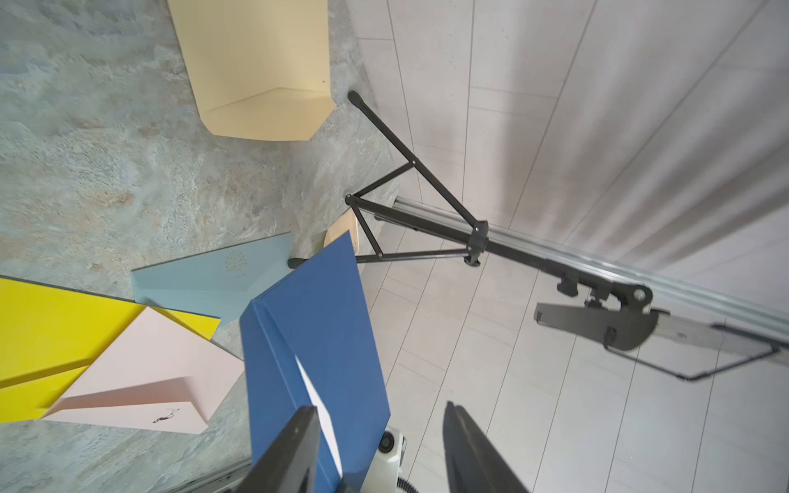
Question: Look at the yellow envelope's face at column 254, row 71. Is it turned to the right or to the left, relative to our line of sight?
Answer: right

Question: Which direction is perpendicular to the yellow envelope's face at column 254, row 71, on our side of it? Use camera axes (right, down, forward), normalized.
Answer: [0.88, 0.32, -0.35]

